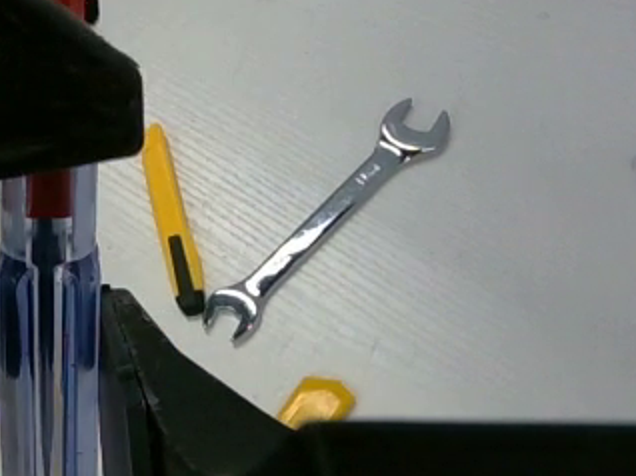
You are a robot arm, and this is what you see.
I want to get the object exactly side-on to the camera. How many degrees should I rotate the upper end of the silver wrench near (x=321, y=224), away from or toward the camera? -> Turn it 15 deg toward the camera
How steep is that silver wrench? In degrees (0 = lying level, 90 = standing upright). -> 0 deg
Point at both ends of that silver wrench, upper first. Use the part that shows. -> (x=438, y=105) and (x=212, y=334)
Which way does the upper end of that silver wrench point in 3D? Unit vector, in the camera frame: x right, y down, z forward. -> x=0.67, y=-0.71, z=0.23
